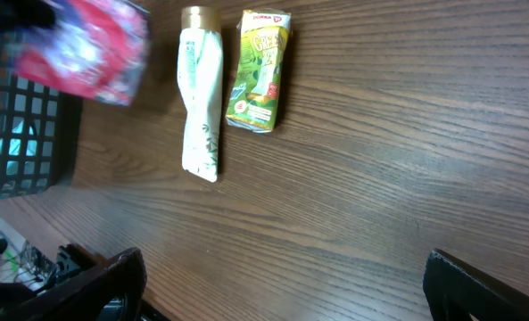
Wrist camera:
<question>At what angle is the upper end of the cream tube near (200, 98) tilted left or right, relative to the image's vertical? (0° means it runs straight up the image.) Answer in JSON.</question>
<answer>{"direction": "left", "degrees": 1}</answer>
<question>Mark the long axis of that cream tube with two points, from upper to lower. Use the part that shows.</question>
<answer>(199, 6) and (202, 181)</answer>
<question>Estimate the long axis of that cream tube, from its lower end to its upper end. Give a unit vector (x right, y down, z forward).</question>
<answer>x=0.02, y=-0.98, z=-0.17</answer>
